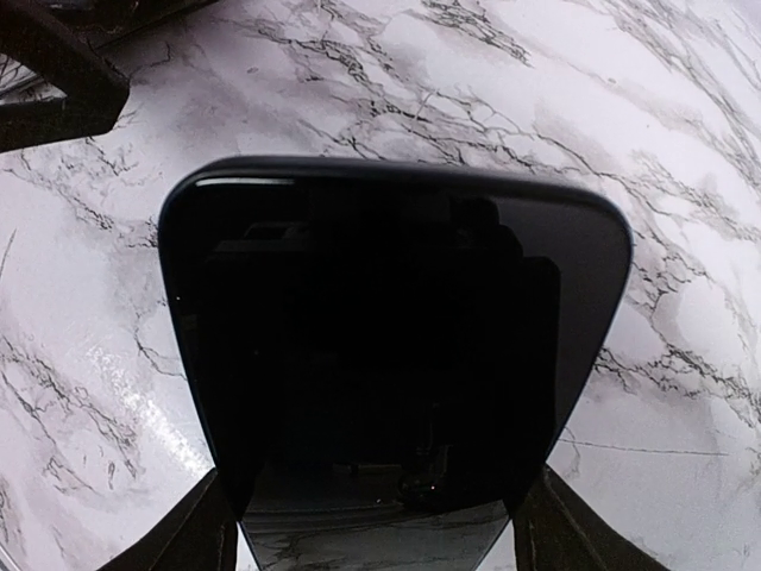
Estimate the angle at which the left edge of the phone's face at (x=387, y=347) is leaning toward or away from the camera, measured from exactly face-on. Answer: Toward by 3°
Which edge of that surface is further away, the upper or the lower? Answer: Lower
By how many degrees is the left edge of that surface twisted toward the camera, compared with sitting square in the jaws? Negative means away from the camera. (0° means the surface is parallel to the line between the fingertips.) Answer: 0
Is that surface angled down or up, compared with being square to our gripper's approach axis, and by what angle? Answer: Up by 3°
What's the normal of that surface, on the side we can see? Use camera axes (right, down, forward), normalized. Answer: [0.03, 0.39, -0.92]
